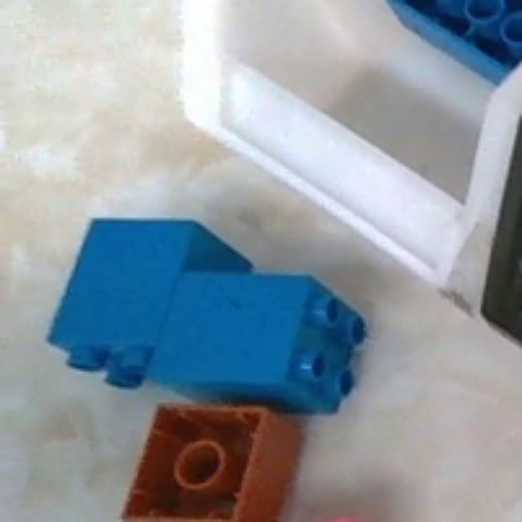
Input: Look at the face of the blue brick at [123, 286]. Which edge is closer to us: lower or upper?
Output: the lower edge
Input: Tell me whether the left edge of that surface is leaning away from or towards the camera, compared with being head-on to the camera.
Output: away from the camera
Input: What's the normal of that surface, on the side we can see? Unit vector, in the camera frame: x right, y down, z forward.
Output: x=-0.47, y=-0.40, z=-0.79
